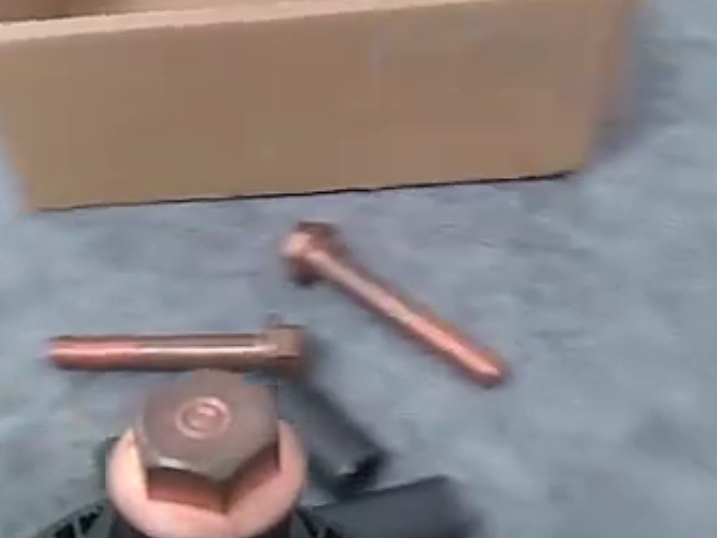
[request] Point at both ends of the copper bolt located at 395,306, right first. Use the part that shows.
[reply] 504,379 and 288,235
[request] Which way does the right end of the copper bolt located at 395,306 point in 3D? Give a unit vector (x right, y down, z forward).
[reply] (0.77, 0.51, -0.38)
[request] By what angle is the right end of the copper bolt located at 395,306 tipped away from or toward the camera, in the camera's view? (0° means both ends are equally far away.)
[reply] 20 deg toward the camera
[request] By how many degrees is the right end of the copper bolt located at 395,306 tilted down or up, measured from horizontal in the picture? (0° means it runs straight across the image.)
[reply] 34 deg down
